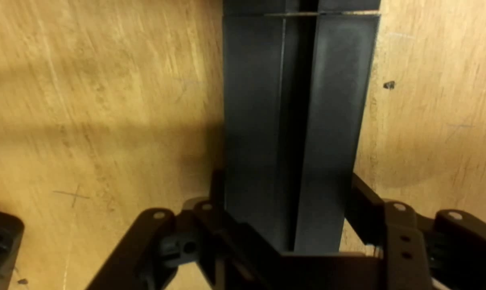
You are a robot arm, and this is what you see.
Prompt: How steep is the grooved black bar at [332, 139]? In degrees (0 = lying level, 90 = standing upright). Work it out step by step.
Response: Ends: upper [351, 15]; lower [314, 256]
Axis, lower to upper (right, down, forward): [0.03, -0.93, -0.37]
Up: [0.10, 0.40, -0.91]
Result: 2 deg

